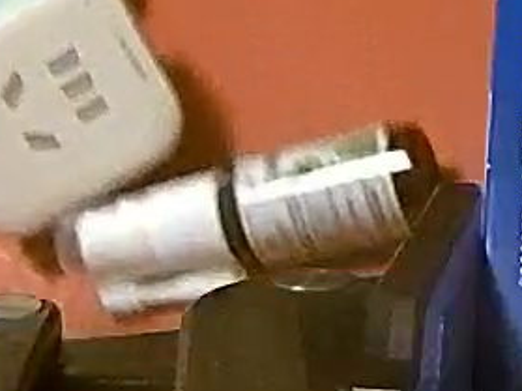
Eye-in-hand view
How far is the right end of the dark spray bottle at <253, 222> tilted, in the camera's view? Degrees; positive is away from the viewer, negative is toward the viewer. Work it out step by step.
Ends: right <444, 168>; left <62, 273>
Axis, left to right (right, down, forward): [0.90, -0.26, -0.35]
Result: -22

